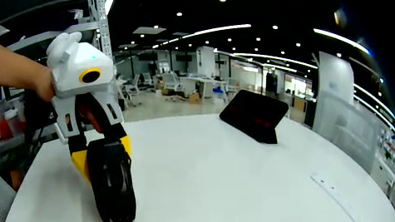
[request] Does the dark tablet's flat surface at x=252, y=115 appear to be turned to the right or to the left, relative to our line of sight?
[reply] To the left.
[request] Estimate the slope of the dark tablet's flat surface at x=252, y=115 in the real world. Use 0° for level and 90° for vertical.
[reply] 46 deg.
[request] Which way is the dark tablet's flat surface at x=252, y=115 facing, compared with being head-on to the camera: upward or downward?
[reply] Upward.
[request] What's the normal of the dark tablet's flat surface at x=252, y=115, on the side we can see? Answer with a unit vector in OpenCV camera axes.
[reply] [-0.61, -0.64, -0.47]
